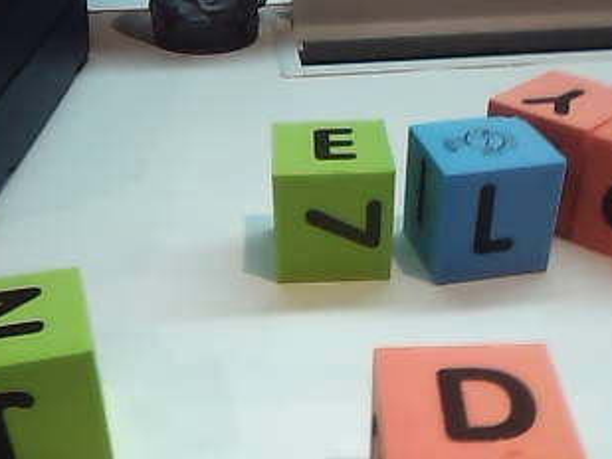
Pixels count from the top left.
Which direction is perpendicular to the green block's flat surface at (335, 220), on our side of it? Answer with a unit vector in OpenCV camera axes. [0.03, 0.49, -0.87]
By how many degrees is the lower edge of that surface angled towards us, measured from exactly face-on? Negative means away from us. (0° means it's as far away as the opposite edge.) -29
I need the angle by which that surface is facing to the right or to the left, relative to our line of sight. 4° right
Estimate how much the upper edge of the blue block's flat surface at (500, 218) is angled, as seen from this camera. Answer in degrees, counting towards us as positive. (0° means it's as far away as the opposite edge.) 30
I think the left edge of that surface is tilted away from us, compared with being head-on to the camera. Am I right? no
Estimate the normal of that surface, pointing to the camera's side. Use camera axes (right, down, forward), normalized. [0.19, 0.47, -0.86]
